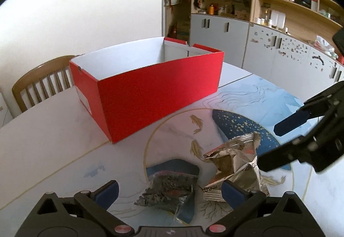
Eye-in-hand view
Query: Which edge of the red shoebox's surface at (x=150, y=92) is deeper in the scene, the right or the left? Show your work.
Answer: Normal (right, down, forward): (0.66, 0.50, -0.56)
Result: The right edge.
